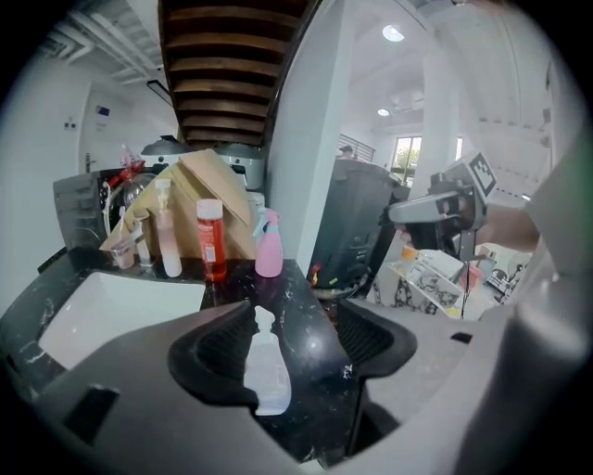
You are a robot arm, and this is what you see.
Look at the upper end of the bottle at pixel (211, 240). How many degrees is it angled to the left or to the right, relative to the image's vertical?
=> left by 7°
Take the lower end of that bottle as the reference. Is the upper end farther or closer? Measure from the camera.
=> closer
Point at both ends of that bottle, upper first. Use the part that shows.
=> (208, 199) and (217, 281)
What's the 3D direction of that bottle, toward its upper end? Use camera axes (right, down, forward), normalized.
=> [0.13, -0.91, -0.39]
